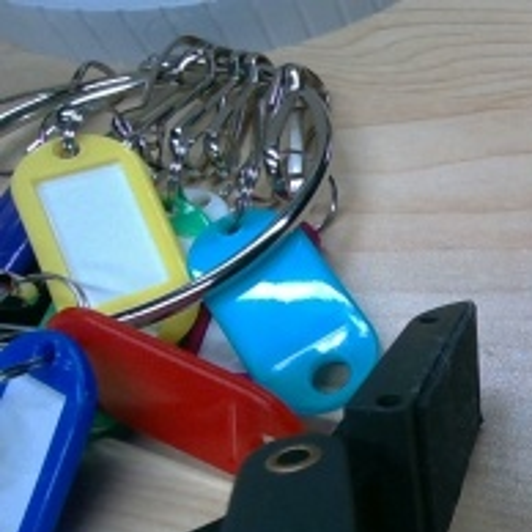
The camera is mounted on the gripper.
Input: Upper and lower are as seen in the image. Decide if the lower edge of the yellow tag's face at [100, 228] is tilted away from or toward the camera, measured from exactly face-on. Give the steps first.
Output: Normal (right, down, forward): x=-0.21, y=-0.41, z=-0.89
Result: Toward
